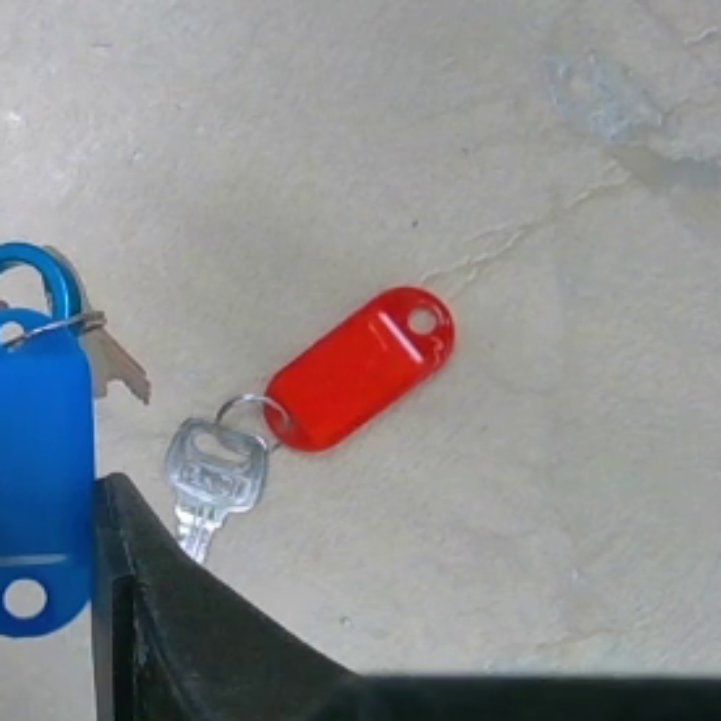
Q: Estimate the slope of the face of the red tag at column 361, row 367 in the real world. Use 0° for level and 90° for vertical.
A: 5°.
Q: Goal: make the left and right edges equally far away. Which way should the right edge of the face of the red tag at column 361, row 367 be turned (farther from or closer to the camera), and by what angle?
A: 0°.
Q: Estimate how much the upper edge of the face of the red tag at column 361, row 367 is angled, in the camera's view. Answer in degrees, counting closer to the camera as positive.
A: -1
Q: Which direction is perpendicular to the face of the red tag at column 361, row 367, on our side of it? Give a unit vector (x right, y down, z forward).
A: [0.00, -0.02, -1.00]
